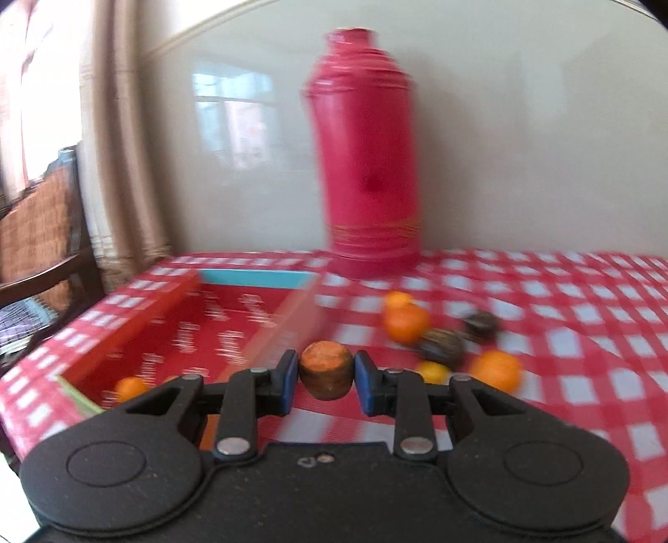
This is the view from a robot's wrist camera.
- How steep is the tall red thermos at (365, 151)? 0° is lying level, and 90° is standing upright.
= 90 degrees.
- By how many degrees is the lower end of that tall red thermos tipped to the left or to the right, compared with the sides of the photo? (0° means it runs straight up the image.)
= 7 degrees right.
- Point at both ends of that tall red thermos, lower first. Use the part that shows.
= (376, 278) and (348, 28)
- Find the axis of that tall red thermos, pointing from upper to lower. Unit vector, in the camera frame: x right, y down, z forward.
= (0.12, 0.91, 0.39)
